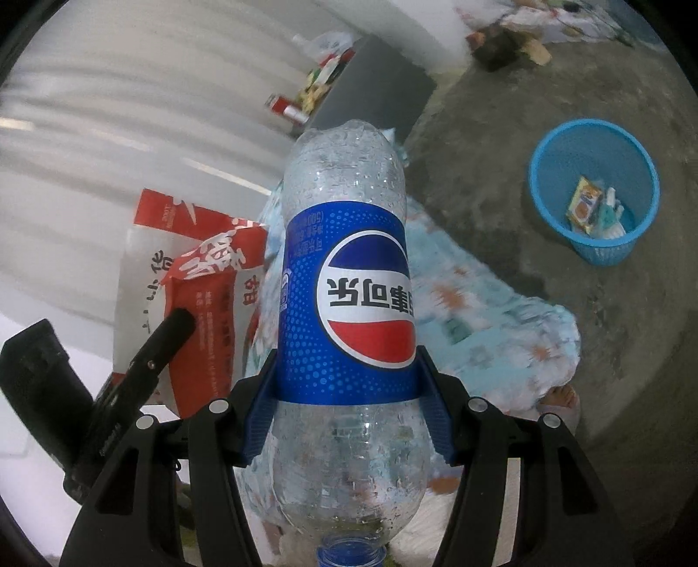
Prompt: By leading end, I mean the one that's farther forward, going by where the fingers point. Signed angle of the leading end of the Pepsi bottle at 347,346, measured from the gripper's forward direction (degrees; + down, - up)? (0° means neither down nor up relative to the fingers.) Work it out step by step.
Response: Ends: upper 345,121; lower 350,566
Axis, lower to upper (right, down, forward): [-0.01, -0.94, 0.34]
Fingers: [-0.01, -0.24, 0.97]
Result: -56

